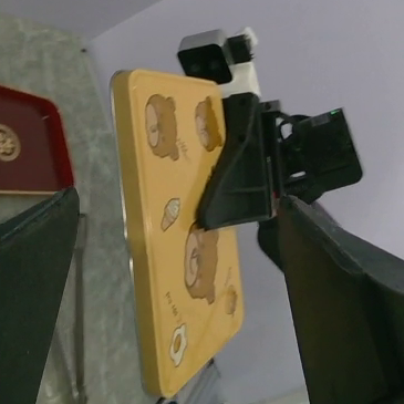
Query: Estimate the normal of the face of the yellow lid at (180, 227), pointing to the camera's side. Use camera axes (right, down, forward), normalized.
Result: [0.87, -0.03, -0.49]
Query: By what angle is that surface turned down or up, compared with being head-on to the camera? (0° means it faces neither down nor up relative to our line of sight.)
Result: 0 degrees
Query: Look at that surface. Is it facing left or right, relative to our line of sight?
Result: Right
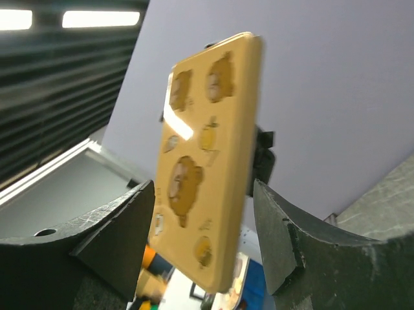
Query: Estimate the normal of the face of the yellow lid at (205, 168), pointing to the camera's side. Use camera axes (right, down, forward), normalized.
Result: [-0.79, -0.13, -0.60]
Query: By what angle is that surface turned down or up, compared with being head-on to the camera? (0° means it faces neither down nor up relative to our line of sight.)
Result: 10 degrees up
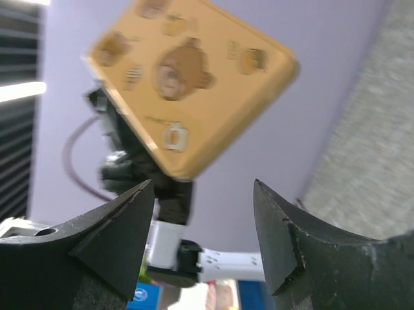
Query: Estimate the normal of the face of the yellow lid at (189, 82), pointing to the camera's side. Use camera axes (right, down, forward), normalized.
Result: [-0.43, -0.29, -0.86]
